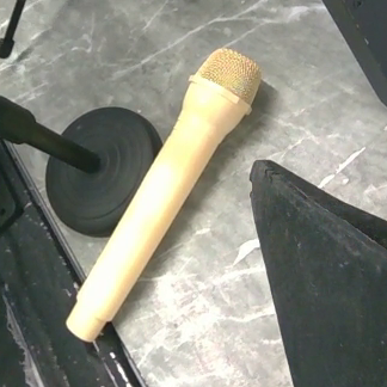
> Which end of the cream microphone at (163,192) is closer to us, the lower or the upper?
The upper end
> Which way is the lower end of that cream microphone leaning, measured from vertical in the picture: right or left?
Left
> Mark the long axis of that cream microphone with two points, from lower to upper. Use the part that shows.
(78,337) and (244,55)
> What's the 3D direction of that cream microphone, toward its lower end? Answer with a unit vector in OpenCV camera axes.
(-0.51, 0.85, 0.12)
